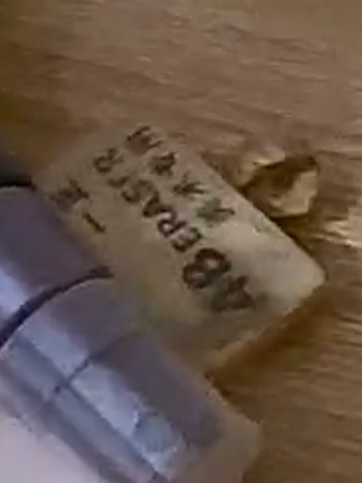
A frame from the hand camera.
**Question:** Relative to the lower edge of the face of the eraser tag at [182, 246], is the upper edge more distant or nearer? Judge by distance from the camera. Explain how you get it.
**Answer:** Normal (right, down, forward): [0.05, -0.47, -0.88]
Result: more distant

